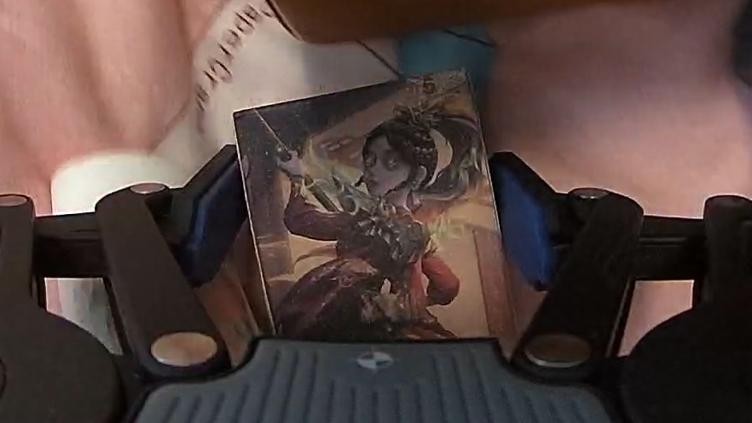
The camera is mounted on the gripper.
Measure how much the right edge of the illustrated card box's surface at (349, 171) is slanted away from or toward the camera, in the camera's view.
6 degrees toward the camera
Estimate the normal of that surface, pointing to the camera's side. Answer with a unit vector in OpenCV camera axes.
x=-0.06, y=0.01, z=-1.00
